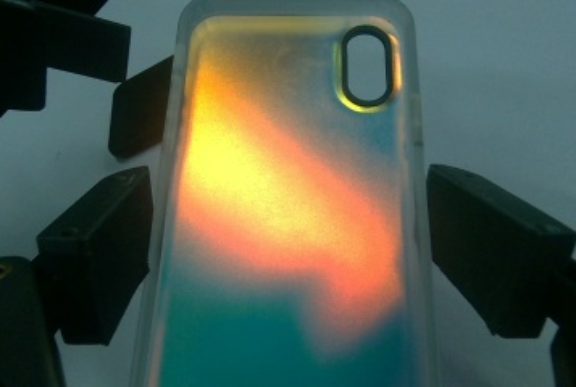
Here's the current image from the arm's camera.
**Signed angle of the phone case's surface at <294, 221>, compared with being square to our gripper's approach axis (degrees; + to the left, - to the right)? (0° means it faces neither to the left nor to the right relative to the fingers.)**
2

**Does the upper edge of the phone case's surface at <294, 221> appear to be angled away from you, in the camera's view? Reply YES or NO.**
YES

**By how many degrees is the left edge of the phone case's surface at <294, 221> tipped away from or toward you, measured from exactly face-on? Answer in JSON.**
{"direction": "toward", "degrees": 4}

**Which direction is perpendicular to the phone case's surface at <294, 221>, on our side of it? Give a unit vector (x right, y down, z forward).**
x=0.04, y=-0.30, z=-0.95

